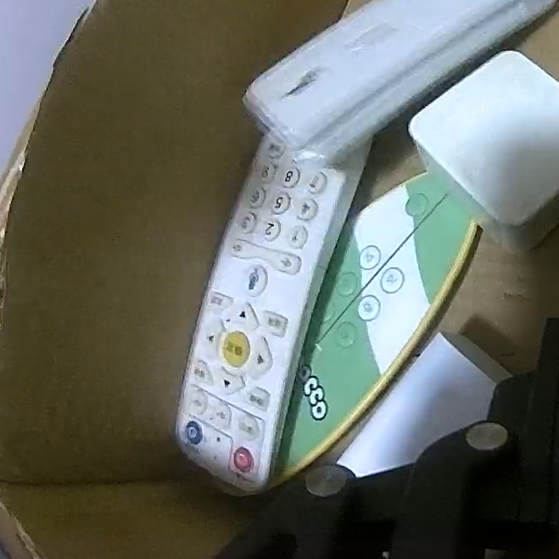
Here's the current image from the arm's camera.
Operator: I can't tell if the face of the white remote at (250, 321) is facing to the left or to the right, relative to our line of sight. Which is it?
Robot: left
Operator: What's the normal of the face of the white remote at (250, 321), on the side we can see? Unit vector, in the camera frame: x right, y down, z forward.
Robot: (-0.60, -0.30, -0.74)
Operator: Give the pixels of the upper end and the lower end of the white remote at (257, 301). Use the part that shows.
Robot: (321, 125) and (218, 483)
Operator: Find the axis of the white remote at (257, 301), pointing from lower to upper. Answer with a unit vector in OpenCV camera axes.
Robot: (0.33, -0.94, 0.12)
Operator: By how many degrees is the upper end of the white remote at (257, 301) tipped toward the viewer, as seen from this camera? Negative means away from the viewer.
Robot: -5
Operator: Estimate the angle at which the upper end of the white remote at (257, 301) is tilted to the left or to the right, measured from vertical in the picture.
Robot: right by 16°
